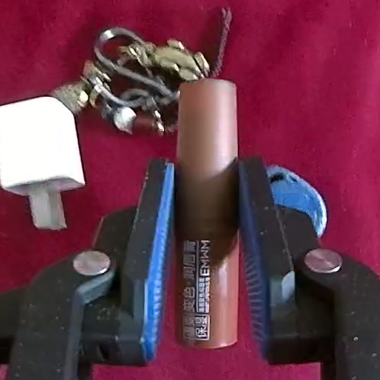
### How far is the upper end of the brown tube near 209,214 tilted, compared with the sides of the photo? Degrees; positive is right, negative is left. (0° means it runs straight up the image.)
0

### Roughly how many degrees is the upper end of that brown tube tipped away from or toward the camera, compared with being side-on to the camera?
4 deg toward

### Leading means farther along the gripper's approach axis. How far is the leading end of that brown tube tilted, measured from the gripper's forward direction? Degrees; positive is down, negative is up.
-59

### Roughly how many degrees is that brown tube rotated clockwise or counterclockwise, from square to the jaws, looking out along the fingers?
0 deg

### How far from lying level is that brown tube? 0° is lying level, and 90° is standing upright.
6 deg

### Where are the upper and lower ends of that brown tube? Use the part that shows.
210,78 and 209,348

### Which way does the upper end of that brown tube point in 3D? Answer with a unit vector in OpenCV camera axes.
x=0.01, y=-1.00, z=-0.02

